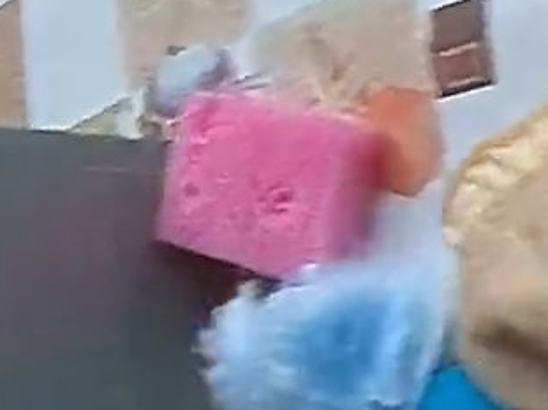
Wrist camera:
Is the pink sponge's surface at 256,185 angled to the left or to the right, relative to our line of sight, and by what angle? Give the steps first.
Normal (right, down, forward): [-0.65, -0.09, -0.76]
Result: To the left by 42°.
